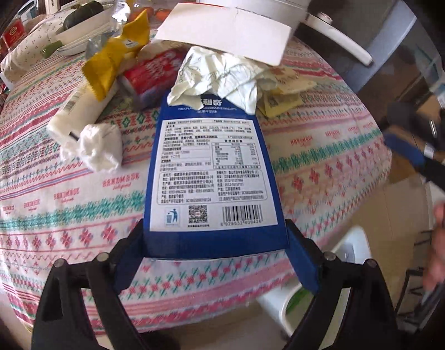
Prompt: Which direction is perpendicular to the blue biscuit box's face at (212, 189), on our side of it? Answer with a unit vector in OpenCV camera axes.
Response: x=0.11, y=-0.48, z=-0.87

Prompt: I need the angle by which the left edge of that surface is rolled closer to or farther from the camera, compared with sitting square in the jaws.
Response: 3° closer to the camera.

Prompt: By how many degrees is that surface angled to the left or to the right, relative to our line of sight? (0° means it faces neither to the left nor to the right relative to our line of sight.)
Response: 4° to the right.

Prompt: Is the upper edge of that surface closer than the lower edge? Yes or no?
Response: No.

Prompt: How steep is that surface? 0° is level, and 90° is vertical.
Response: 11°.

